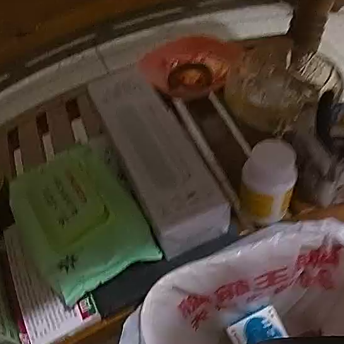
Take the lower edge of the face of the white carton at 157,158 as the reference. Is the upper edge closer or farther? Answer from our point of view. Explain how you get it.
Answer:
Normal (right, down, forward): [-0.09, -0.62, -0.78]
Result: Farther
